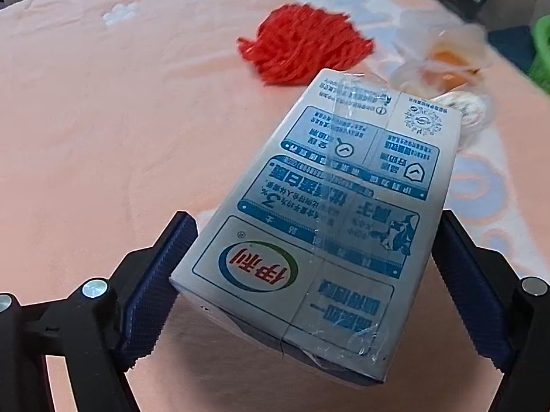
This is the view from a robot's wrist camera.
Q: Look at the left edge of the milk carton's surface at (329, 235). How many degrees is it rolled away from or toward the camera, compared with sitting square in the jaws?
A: 2 degrees toward.
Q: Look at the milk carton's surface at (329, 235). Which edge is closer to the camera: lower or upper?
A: Lower.
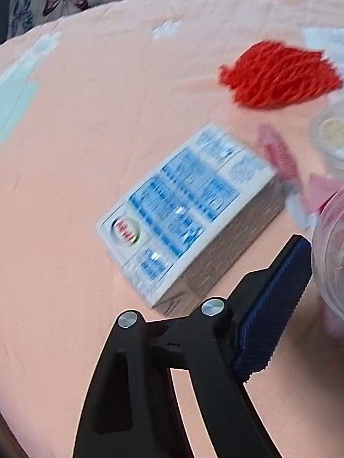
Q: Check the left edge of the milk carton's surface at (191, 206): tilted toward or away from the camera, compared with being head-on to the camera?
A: Away.
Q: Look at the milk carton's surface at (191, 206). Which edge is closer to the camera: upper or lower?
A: Lower.
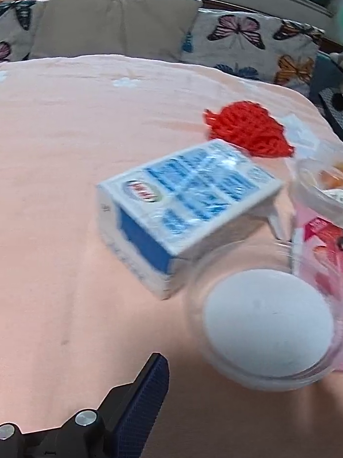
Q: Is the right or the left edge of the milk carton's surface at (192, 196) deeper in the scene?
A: Right.
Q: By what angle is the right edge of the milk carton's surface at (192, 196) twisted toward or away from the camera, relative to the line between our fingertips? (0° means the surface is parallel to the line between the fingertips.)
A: 21 degrees away.
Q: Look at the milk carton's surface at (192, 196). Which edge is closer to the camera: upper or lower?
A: Lower.
